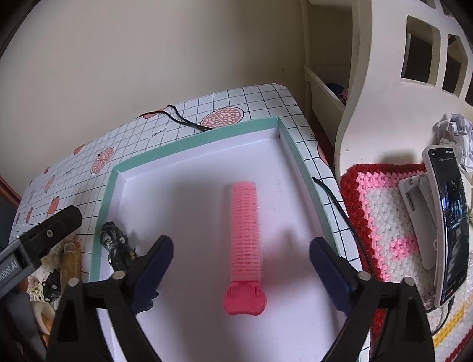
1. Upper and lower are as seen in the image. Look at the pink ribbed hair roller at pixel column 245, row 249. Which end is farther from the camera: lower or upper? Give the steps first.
Ends: upper column 243, row 181; lower column 246, row 315
Axis, lower to upper (right, down, forward): (0.01, -0.78, 0.62)
Result: Upper
